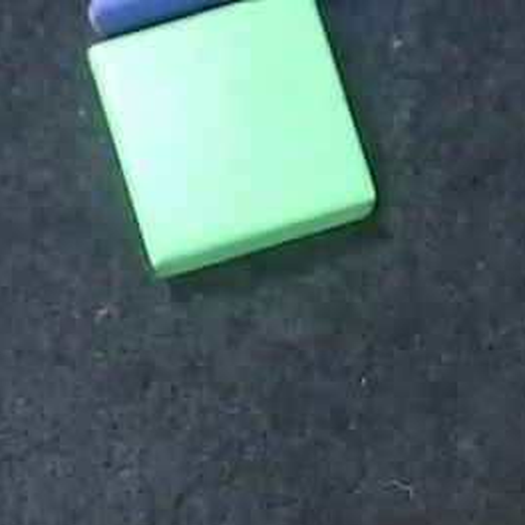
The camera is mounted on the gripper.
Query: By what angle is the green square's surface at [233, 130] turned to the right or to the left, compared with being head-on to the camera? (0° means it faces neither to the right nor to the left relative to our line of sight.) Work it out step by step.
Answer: Normal (right, down, forward): [-0.06, -0.26, -0.96]
Result: left by 5 degrees
